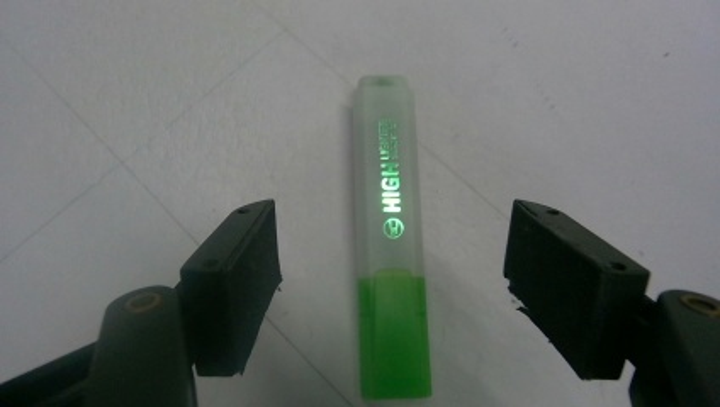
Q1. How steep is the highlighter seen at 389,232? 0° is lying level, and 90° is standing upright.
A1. 1°

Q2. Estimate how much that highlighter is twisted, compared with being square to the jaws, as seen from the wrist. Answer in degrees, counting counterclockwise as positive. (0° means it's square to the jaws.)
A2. 2

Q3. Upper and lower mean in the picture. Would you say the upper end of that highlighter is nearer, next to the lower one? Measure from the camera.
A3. nope

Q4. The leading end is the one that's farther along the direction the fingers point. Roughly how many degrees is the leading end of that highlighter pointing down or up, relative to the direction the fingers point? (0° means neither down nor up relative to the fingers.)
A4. 58° up

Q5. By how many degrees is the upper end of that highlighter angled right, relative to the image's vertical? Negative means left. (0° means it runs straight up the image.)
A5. -2

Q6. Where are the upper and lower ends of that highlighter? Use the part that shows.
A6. 382,75 and 396,399

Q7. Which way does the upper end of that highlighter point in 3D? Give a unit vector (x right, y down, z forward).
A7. [-0.02, -0.97, 0.25]

